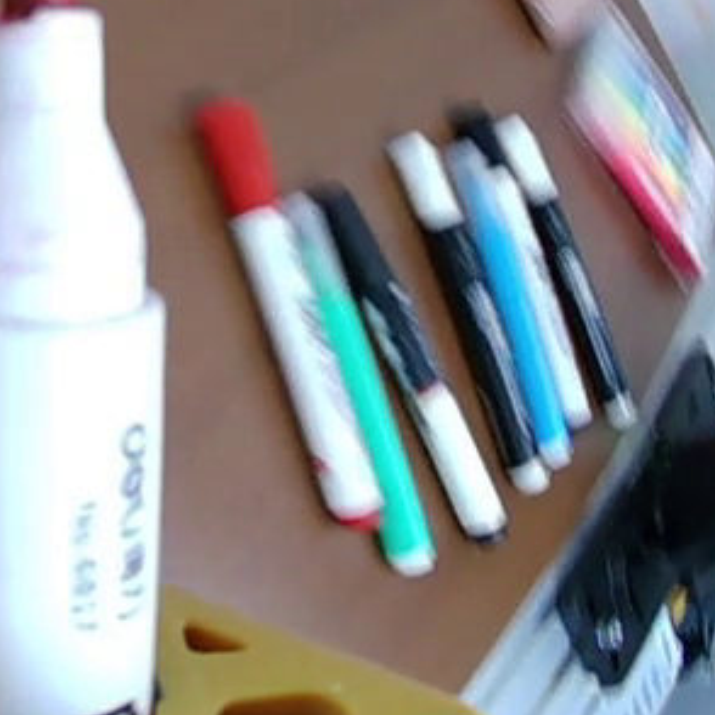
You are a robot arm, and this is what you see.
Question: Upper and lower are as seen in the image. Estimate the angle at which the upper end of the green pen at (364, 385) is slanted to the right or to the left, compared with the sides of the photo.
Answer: to the left by 18°

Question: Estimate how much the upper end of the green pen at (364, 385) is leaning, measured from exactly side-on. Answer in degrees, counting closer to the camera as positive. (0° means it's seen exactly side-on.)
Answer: 6

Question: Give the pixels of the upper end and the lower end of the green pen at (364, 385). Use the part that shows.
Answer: (297, 193) and (423, 574)

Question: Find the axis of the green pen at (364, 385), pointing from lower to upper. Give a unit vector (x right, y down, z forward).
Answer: [-0.33, -0.94, -0.07]

